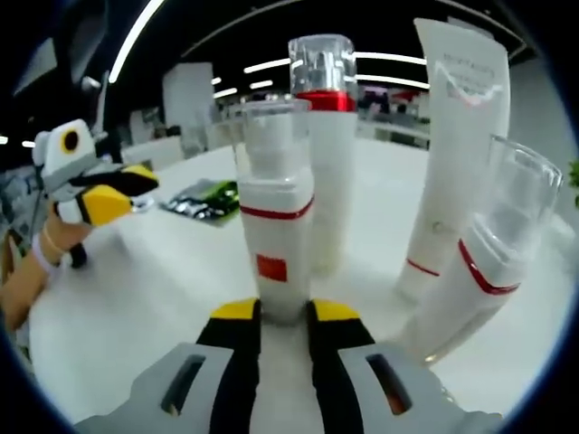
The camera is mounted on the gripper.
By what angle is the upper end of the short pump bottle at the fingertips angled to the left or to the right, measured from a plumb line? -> to the right by 1 degree
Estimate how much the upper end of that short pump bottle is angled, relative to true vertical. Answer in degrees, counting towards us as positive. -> -5
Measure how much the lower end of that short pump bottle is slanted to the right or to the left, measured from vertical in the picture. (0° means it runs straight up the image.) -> to the right by 4 degrees
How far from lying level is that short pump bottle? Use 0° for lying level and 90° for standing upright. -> 85 degrees
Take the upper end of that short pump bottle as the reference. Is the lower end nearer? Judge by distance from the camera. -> no
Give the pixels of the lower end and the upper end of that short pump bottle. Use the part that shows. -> (286, 323) and (271, 99)
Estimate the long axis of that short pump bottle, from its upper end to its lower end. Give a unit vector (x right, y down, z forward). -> [0.03, 0.89, 0.45]
